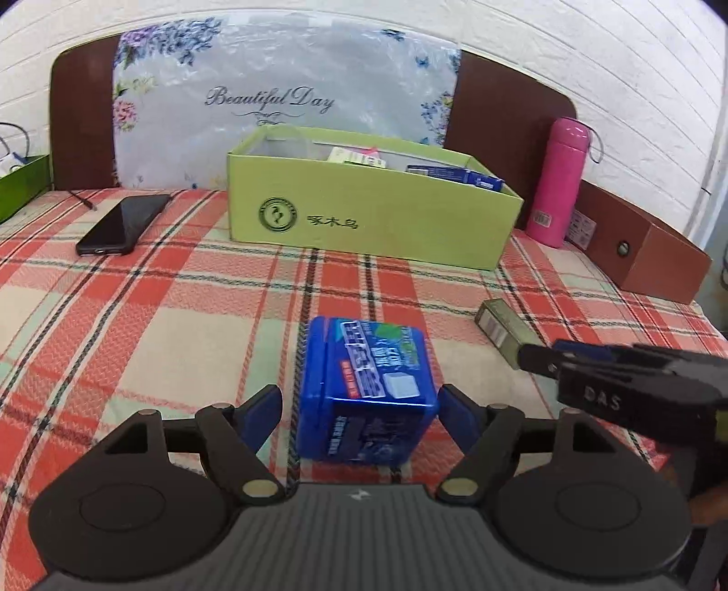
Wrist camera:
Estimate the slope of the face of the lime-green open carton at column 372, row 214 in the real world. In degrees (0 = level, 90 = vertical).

87 degrees

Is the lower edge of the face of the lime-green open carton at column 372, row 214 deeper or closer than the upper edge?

Deeper

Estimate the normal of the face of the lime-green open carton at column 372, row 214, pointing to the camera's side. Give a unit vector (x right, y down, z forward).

[0.06, 0.64, -0.77]

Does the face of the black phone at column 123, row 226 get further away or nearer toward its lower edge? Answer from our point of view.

Nearer

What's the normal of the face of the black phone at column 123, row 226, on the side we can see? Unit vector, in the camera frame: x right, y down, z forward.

[0.17, -0.80, -0.57]

